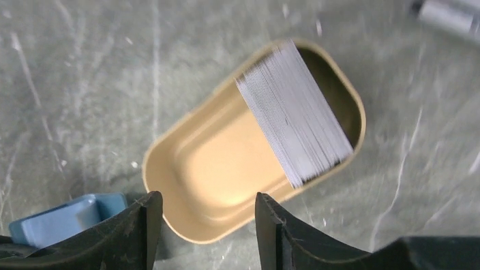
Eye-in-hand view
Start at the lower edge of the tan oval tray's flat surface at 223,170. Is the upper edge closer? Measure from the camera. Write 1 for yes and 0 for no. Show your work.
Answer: Normal (right, down, forward): (-0.33, 0.08, -0.94)
Result: 1
